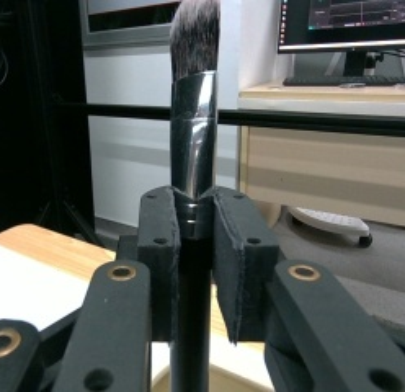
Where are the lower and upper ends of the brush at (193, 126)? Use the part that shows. (189, 237) and (197, 0)
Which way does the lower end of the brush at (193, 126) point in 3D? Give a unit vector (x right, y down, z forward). (-0.04, 0.99, 0.11)
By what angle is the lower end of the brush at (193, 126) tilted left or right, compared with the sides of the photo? 2 degrees left
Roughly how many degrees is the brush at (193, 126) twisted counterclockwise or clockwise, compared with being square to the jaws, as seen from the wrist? 1 degree clockwise
